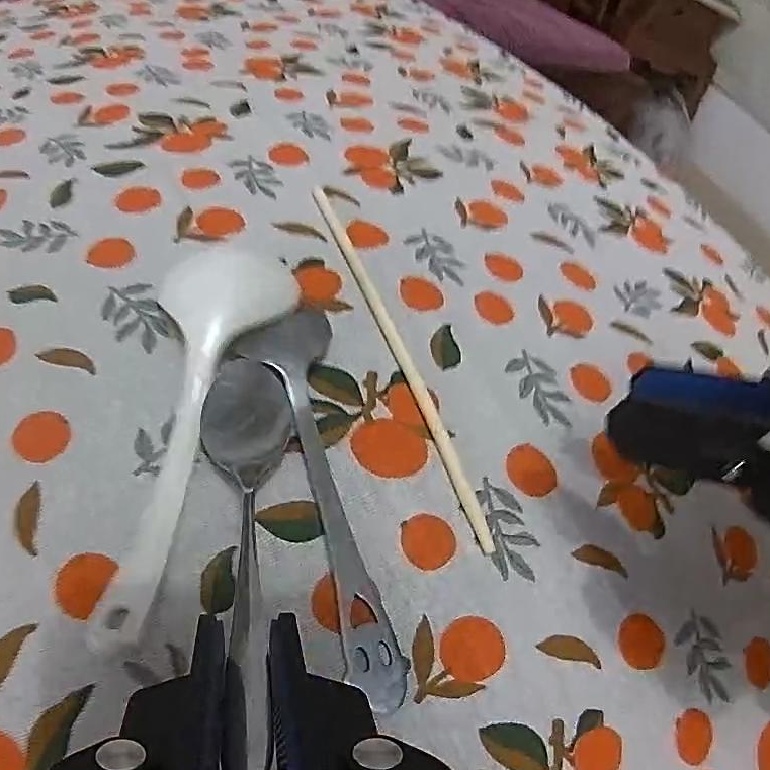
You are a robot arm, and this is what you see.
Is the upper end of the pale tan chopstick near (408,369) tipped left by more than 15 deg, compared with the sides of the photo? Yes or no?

Yes.

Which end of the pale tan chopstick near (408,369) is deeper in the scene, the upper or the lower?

The upper end.

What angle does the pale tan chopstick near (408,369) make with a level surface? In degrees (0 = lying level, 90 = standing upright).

0 deg.

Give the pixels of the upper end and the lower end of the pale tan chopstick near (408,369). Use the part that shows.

(313,190) and (490,554)

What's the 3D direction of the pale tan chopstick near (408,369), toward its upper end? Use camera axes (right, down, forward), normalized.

(-0.35, -0.78, 0.52)

